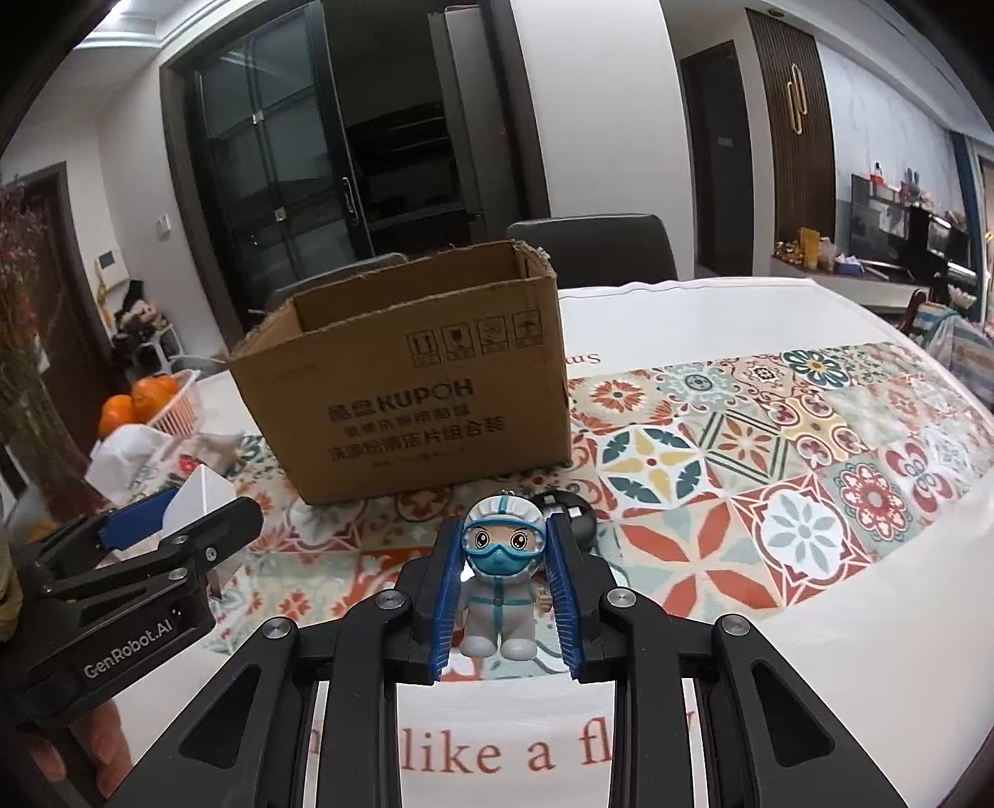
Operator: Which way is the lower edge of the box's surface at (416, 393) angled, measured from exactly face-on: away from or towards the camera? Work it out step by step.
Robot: Normal (right, down, forward): x=0.09, y=0.56, z=-0.82
Result: Away from the camera
